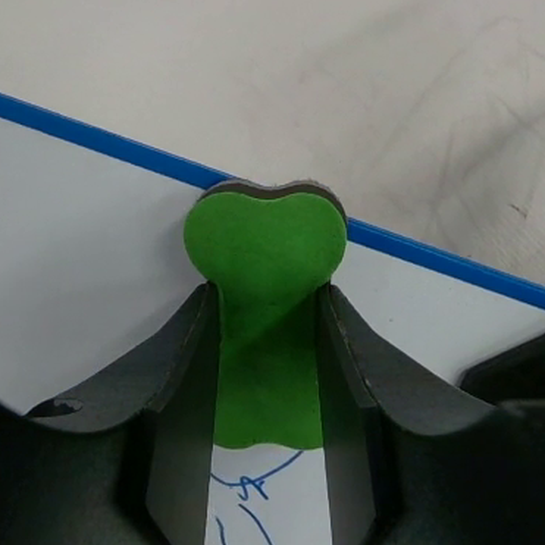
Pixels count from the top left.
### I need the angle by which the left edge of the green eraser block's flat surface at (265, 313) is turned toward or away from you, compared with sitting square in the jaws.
away by 2 degrees

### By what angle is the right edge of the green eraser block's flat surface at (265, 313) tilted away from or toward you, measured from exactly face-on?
toward by 4 degrees

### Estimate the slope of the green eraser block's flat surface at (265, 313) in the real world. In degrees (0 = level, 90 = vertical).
38 degrees

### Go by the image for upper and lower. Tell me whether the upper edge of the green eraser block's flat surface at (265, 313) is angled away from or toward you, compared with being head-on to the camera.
toward

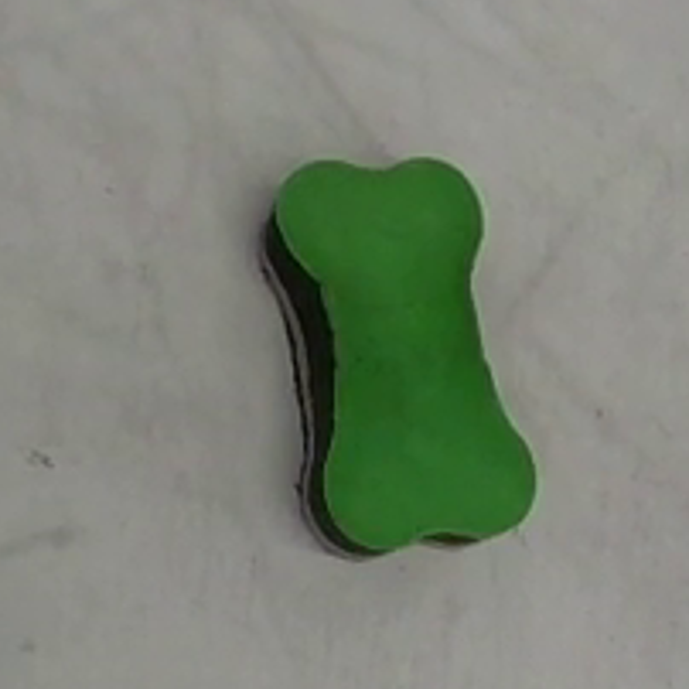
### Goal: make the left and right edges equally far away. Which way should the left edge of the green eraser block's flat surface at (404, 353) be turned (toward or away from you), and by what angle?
turn it away from me by 18 degrees

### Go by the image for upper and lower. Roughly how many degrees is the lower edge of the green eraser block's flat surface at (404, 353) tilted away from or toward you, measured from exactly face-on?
toward by 20 degrees

